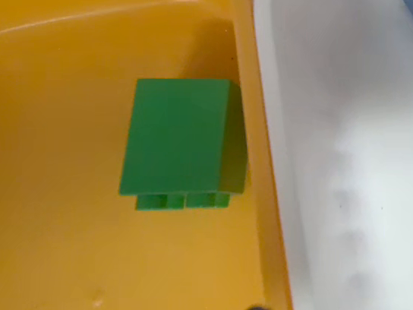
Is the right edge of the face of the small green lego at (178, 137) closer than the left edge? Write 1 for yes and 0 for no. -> 1
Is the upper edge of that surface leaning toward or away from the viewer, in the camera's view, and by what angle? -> 9 deg away from the viewer
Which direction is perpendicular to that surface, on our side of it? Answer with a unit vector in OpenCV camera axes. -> (-0.35, -0.11, -0.93)
